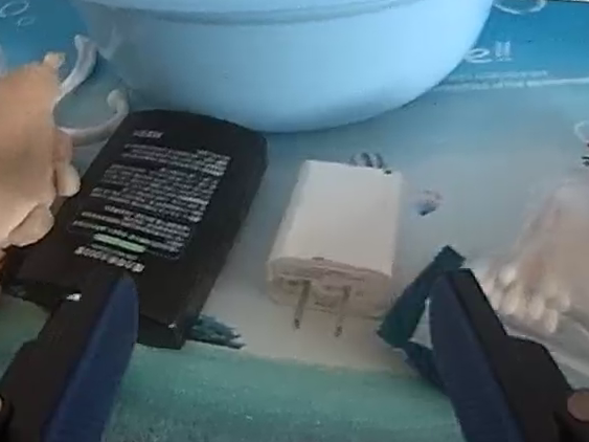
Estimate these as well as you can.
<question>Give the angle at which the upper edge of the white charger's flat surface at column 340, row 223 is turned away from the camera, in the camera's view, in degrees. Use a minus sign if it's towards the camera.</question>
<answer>41</answer>
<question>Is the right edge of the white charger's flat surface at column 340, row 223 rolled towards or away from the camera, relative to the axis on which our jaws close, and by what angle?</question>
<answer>1 deg towards</answer>
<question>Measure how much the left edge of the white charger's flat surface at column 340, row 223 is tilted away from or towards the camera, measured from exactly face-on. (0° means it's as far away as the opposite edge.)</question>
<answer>4 deg towards</answer>
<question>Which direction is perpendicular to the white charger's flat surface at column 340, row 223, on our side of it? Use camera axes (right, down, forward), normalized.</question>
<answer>[0.00, -0.66, -0.76]</answer>
